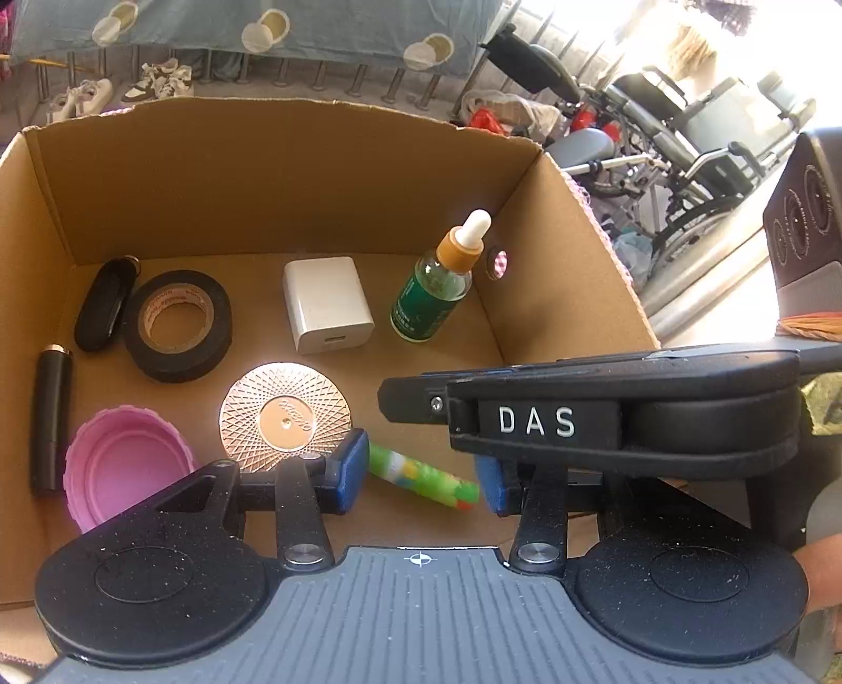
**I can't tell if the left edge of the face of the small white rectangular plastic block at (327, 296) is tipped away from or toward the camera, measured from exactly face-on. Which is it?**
toward

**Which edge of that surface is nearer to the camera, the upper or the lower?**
lower

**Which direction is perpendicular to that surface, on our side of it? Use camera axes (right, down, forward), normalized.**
(0.34, -0.48, -0.81)

